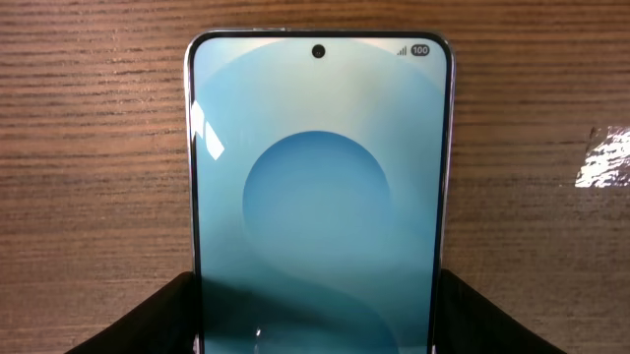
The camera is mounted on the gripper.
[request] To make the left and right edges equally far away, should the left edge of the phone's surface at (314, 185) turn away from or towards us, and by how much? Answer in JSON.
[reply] {"turn": "towards", "degrees": 1}
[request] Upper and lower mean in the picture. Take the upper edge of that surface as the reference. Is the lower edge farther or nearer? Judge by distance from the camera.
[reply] farther
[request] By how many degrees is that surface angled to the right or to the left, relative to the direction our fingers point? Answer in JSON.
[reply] {"direction": "left", "degrees": 1}
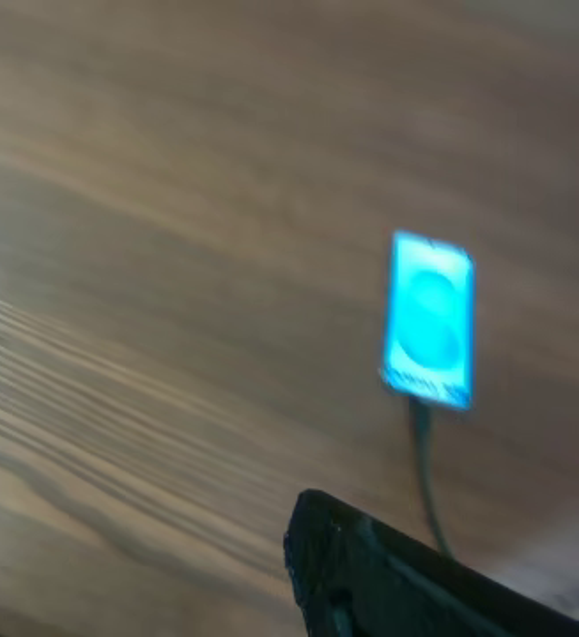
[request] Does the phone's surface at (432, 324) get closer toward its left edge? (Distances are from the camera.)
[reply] yep
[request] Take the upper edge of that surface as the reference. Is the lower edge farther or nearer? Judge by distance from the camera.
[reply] nearer
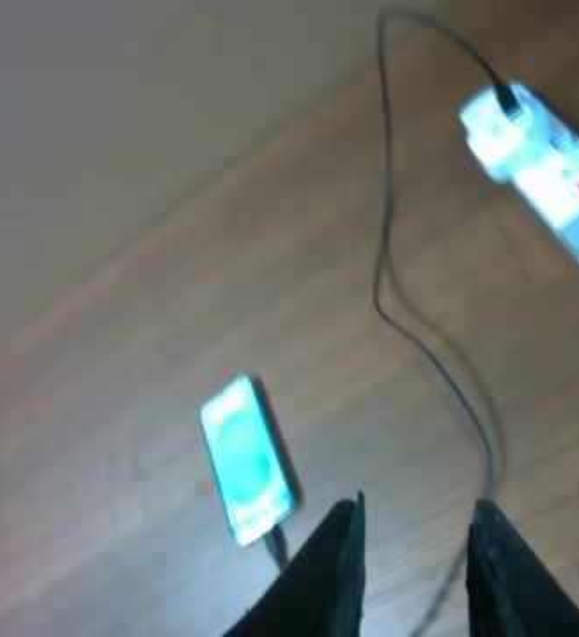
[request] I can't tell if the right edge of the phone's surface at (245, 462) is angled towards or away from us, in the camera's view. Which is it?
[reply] towards
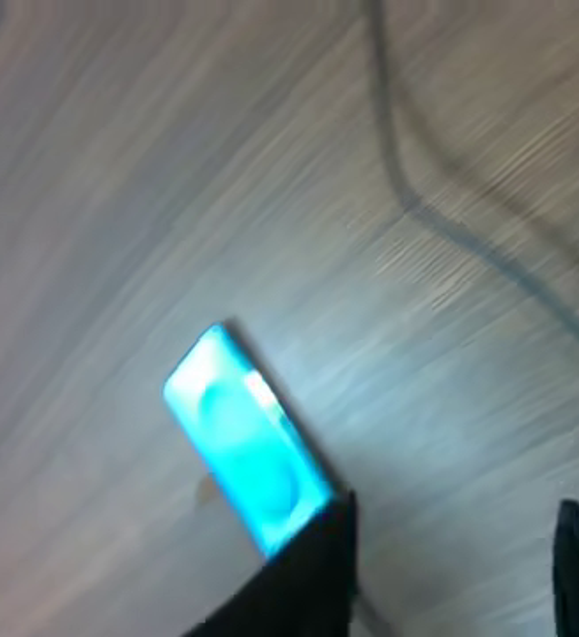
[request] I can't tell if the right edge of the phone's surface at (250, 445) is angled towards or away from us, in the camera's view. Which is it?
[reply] towards
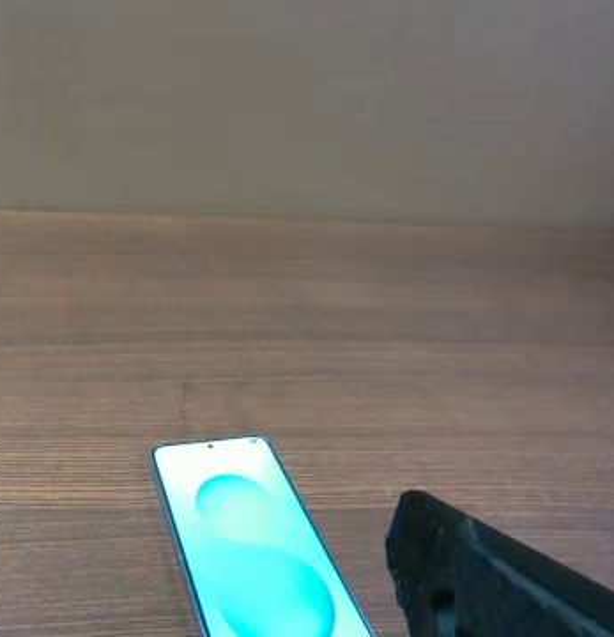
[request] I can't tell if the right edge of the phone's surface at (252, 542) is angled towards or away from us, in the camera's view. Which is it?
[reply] away
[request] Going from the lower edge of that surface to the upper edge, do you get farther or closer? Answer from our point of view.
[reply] farther
